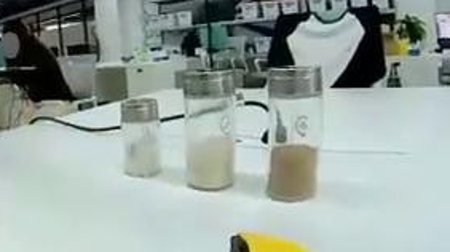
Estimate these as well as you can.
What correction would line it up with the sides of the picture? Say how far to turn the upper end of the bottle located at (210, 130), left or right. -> turn it right by 2 degrees
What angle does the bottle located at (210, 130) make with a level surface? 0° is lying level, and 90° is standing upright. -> 89 degrees
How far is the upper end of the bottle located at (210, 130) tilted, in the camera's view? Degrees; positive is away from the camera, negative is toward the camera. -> -13
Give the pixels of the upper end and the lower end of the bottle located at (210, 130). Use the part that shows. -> (207, 69) and (210, 190)
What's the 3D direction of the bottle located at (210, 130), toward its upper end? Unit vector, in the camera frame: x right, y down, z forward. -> (-0.04, -0.98, -0.20)
